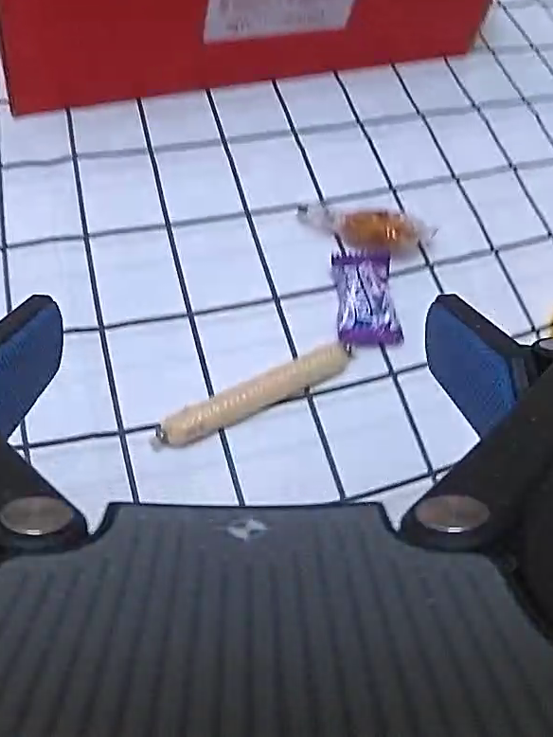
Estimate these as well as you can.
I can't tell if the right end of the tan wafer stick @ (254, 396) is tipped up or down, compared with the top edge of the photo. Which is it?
Up
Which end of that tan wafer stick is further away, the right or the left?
Right
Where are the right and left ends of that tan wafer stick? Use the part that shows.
(355, 348) and (152, 441)
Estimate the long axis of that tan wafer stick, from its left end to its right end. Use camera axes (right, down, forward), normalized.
x=0.85, y=-0.40, z=0.35
